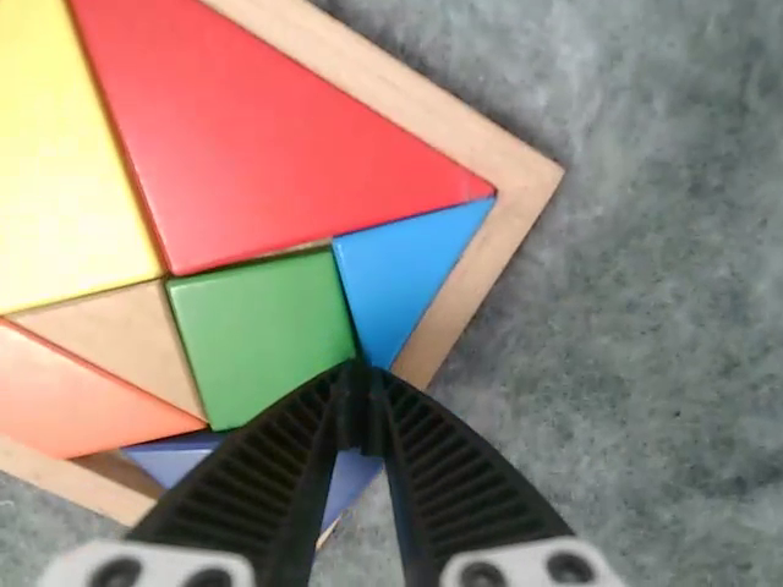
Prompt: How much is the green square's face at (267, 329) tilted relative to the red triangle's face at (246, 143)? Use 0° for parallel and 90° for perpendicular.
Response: 1 degree

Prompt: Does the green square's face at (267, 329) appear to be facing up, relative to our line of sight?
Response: no

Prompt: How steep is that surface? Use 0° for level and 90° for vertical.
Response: 1 degree

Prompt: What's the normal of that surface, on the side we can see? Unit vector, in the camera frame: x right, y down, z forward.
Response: (0.04, 0.29, -0.96)

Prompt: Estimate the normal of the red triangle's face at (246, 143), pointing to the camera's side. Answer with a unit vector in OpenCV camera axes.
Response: (0.03, 0.27, -0.96)

